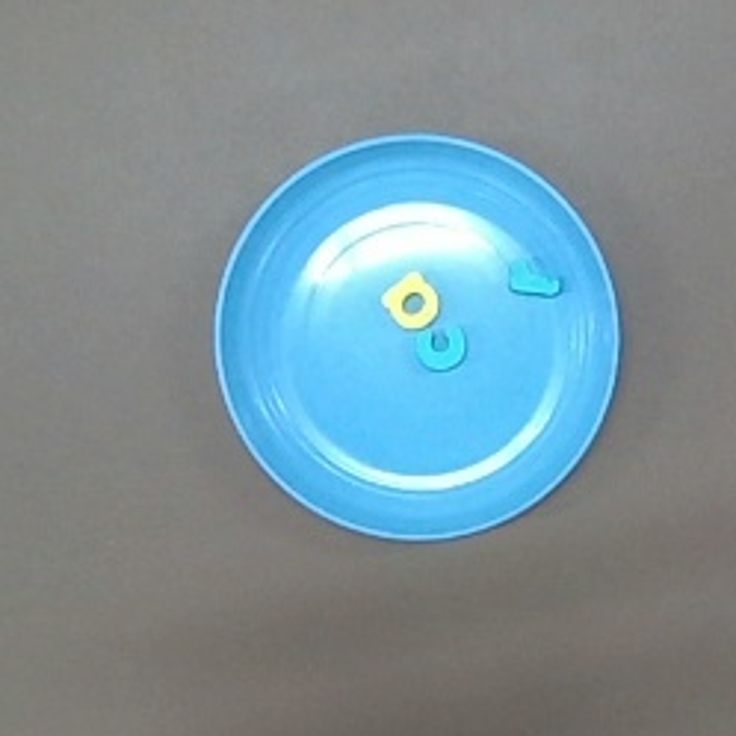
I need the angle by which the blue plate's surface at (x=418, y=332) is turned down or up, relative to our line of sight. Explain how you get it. Normal (right, down, forward): x=-0.05, y=0.06, z=-1.00
Result: 2 deg down
